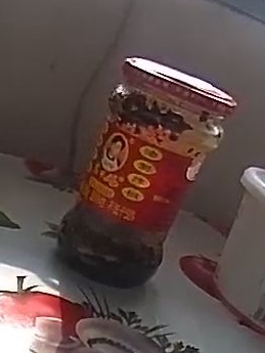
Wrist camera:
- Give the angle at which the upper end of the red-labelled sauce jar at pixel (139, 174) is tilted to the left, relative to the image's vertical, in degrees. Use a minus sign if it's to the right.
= -24
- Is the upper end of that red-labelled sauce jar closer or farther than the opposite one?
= closer
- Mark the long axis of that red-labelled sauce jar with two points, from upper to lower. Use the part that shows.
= (185, 71) and (93, 279)
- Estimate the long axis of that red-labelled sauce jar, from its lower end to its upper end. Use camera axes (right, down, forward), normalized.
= [0.37, -0.89, -0.25]
